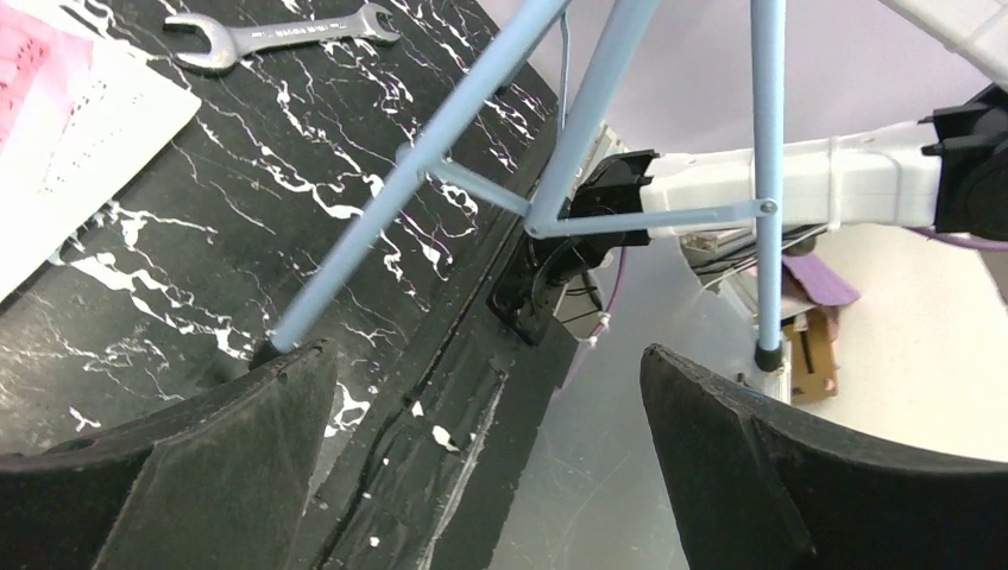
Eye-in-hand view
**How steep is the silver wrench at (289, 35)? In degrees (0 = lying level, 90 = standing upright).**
1°

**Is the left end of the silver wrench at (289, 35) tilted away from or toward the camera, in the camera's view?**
Toward

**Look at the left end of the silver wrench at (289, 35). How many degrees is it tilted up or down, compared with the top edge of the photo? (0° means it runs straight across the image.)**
7° down

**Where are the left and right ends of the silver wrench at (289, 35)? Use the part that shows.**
(171, 49) and (396, 22)

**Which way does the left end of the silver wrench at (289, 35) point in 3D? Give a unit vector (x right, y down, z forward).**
(-0.54, 0.44, -0.72)

